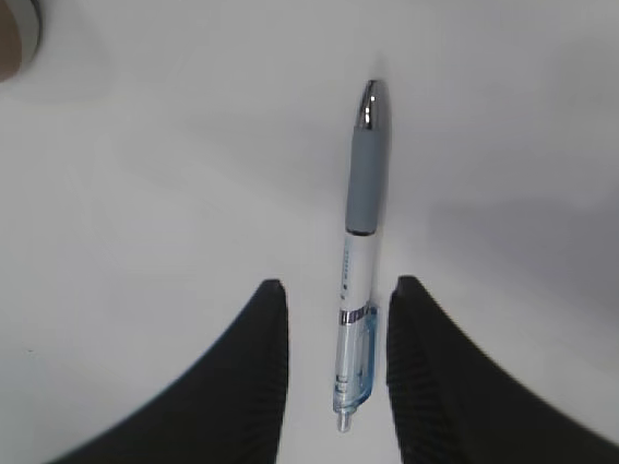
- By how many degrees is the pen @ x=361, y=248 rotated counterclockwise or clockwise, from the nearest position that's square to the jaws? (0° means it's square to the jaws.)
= CW by 2°
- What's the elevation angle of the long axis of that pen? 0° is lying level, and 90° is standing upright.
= 0°
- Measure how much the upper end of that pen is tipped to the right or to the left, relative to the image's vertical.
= Right by 3°
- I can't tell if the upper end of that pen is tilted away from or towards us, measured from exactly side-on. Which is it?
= Towards
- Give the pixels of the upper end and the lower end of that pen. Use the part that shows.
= x=371, y=80 and x=350, y=432
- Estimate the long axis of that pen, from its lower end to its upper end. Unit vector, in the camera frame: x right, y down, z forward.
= x=0.02, y=-0.90, z=-0.44
